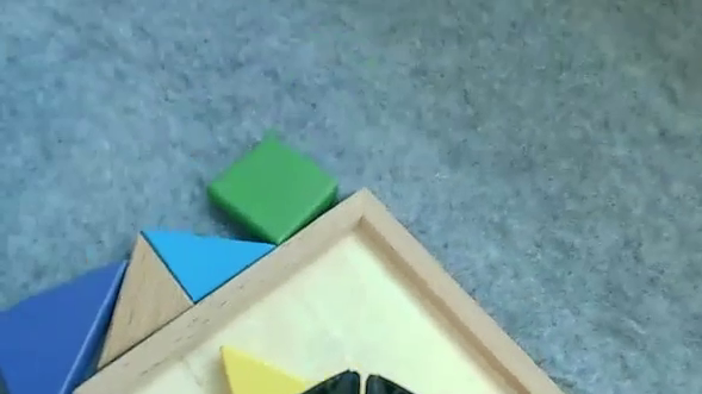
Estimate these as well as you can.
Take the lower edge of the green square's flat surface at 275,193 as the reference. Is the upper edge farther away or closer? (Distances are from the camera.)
Farther away.
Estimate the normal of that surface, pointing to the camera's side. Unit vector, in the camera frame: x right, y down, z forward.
[0.10, -0.51, -0.85]
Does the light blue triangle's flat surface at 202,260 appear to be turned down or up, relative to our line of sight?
Up.
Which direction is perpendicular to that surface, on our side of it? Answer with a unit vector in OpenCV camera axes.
[0.09, -0.53, -0.85]
